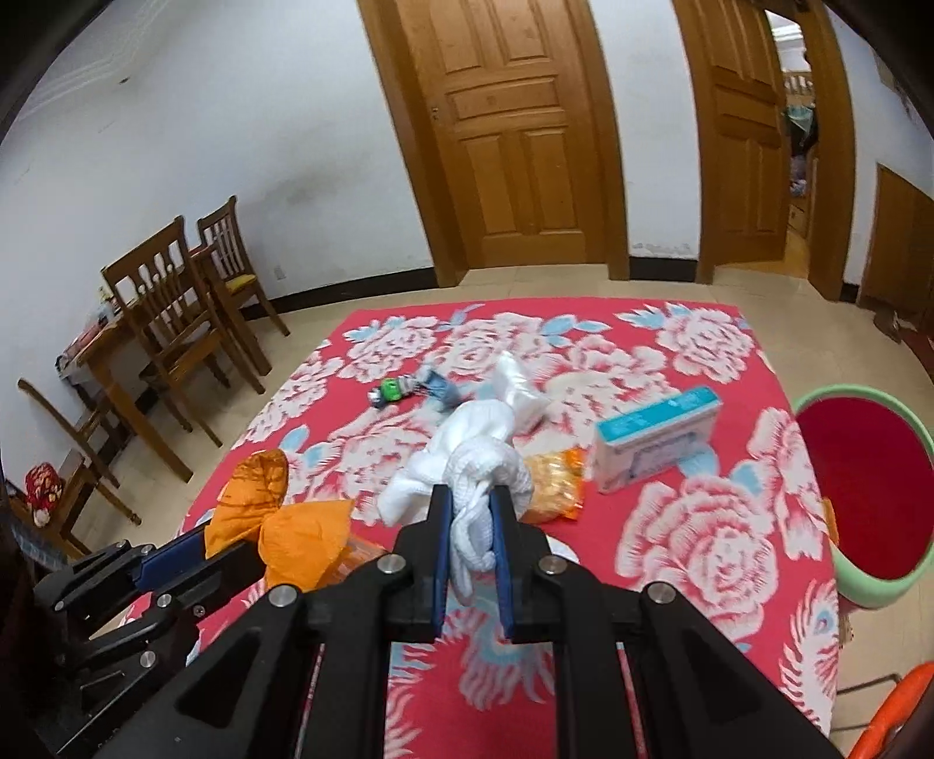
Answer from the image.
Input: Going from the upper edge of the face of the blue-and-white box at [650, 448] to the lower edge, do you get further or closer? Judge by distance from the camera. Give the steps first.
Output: Normal (right, down, forward): (0.18, 0.56, -0.81)
Result: further
